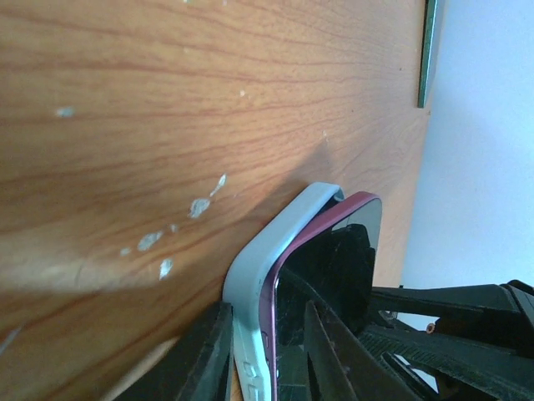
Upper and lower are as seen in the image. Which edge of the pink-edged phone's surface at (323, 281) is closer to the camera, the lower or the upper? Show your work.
Normal (right, down, forward): x=0.75, y=0.17, z=-0.64
Result: upper

